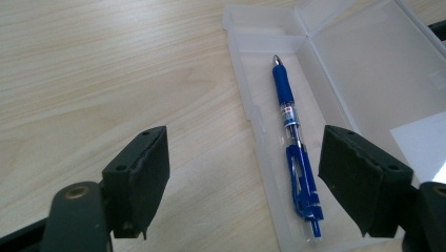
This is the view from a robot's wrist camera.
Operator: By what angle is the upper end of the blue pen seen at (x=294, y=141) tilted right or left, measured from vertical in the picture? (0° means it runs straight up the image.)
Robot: left by 11°
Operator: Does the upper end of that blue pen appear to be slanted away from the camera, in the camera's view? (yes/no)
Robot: yes
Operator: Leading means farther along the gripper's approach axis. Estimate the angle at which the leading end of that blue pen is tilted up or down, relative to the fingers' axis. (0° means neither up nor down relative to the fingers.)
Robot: up by 43°
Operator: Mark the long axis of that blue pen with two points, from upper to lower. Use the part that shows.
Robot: (x=277, y=54) and (x=313, y=237)
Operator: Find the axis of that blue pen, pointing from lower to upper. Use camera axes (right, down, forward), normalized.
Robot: (-0.03, -0.87, 0.49)
